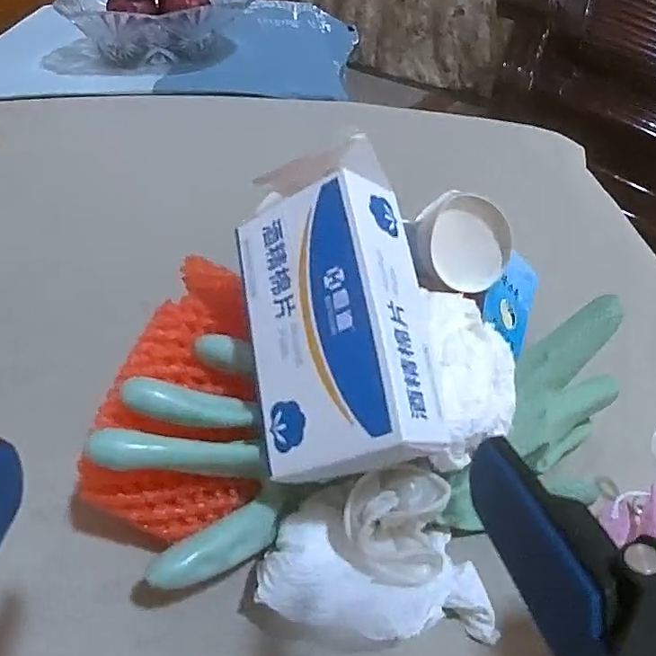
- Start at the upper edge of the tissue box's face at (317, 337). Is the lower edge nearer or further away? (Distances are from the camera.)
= nearer
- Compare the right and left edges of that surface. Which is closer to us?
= right
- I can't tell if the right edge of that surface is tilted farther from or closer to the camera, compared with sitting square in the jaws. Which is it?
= closer
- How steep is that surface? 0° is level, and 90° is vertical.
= 51°
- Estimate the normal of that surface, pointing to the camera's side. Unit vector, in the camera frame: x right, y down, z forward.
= x=-0.56, y=-0.20, z=-0.80
